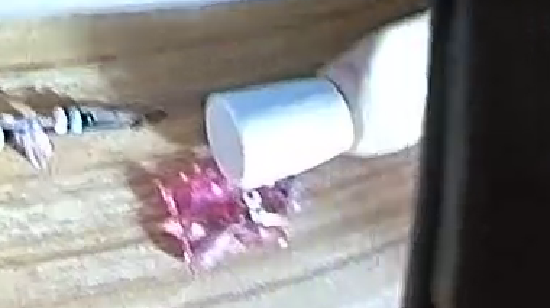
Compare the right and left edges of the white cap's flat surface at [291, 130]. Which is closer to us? left
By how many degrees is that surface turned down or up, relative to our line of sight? 11° up
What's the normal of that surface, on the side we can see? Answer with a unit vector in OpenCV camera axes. [0.27, -0.16, -0.95]
